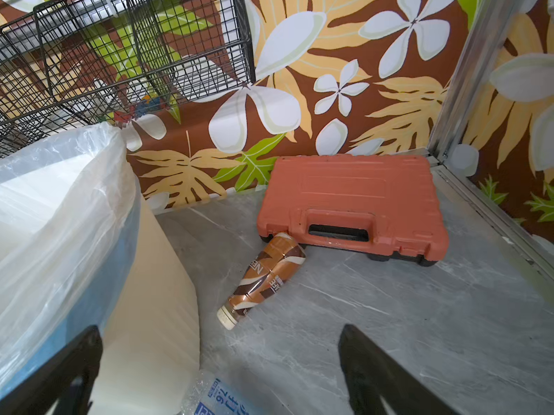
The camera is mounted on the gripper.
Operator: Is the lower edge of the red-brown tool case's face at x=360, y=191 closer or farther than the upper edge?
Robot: Closer
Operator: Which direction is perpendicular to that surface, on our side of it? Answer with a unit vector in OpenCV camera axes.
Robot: x=-0.10, y=-0.66, z=-0.75
